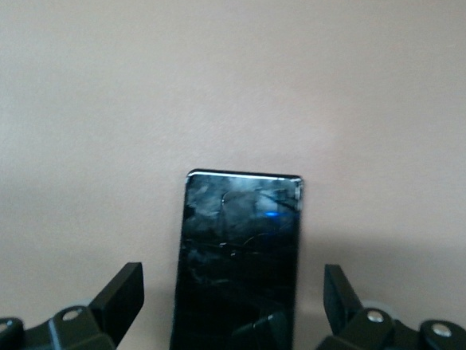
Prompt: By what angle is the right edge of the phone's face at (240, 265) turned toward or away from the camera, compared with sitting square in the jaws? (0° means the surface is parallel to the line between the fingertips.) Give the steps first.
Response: Normal (right, down, forward): [-0.13, -0.07, -0.99]
Line between the fingertips: [1.00, -0.01, -0.07]
Result: 3 degrees toward

